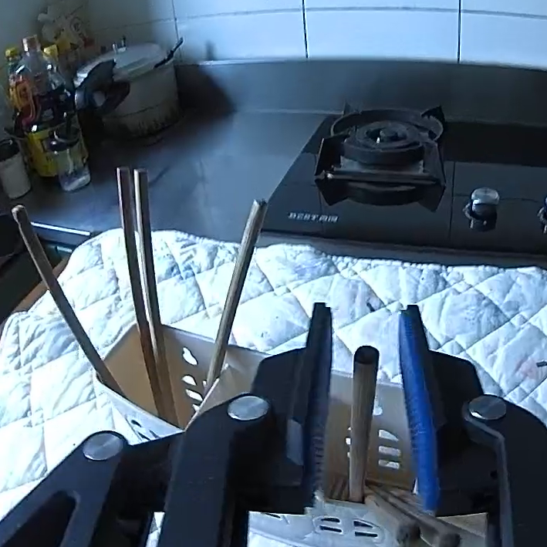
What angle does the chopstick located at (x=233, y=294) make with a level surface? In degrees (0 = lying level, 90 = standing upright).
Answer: 63°
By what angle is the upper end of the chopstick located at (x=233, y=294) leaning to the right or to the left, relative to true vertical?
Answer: 26° right
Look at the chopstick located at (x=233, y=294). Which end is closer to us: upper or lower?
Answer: upper
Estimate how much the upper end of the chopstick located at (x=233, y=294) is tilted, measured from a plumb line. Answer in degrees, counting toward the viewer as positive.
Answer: -5
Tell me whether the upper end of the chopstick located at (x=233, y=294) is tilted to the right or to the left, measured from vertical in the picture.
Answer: right
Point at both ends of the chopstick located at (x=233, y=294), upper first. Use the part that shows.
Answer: (x=261, y=199) and (x=209, y=389)
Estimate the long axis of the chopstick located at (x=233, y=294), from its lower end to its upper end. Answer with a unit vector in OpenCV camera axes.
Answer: [0.27, -0.85, -0.45]
